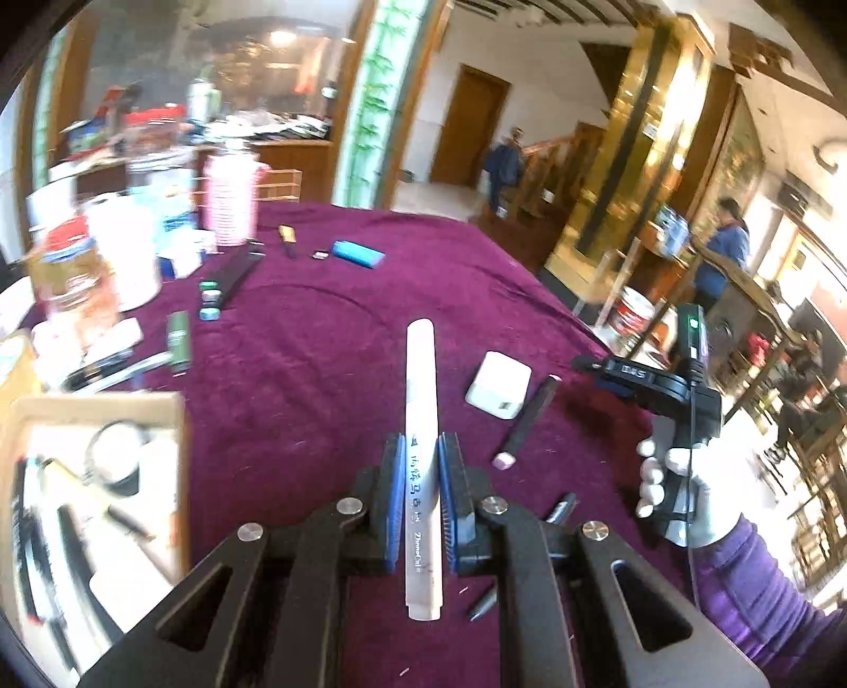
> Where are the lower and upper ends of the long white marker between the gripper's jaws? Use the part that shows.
(424, 621) and (420, 318)
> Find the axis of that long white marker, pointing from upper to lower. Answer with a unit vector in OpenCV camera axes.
x=0.01, y=0.81, z=-0.58
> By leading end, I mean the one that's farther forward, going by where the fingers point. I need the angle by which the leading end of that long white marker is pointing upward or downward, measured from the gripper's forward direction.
upward by 41 degrees
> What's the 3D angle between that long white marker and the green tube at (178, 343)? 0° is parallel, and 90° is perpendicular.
32 degrees
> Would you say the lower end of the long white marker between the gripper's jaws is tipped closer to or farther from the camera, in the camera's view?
closer to the camera
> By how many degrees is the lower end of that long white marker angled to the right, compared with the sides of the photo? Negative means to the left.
1
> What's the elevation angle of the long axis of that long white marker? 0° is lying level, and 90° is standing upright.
15 degrees
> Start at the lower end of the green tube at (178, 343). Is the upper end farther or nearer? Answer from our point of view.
farther
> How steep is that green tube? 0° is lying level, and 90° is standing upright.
4 degrees
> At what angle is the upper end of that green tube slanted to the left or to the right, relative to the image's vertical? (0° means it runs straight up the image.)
to the left by 4 degrees
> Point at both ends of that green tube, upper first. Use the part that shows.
(177, 311) and (181, 375)
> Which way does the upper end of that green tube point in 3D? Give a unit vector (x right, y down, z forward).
x=-0.54, y=-0.68, z=0.50
